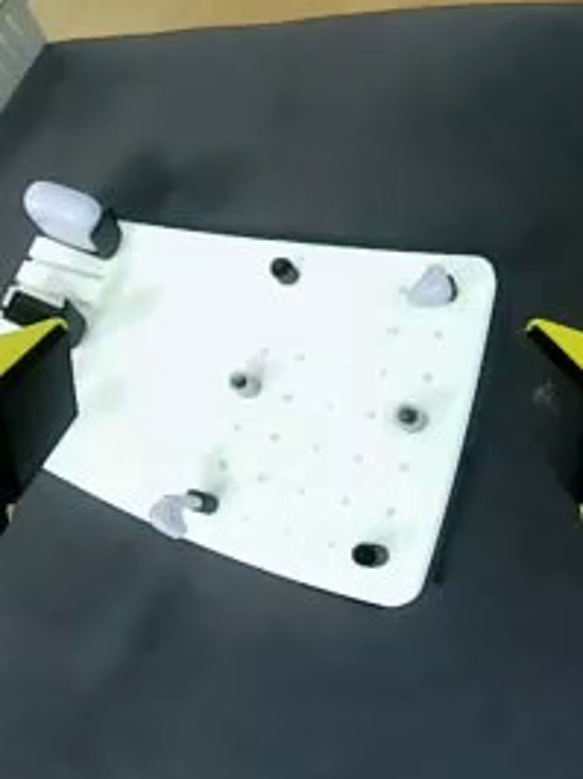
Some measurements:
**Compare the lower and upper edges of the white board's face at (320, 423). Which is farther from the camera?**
The upper edge.

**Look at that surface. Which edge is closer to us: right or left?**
The right edge.

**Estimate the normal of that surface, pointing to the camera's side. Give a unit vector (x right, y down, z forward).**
(-0.39, -0.28, -0.88)

